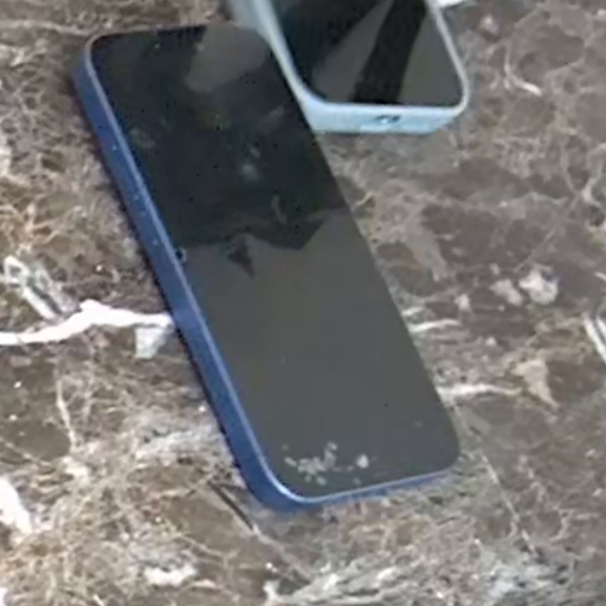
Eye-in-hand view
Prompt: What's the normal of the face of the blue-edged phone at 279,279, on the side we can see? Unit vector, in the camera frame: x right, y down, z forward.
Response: [0.65, -0.49, -0.58]

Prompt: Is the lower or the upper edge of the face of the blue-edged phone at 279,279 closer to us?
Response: lower

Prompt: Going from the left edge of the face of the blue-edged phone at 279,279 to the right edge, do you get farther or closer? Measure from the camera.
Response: farther

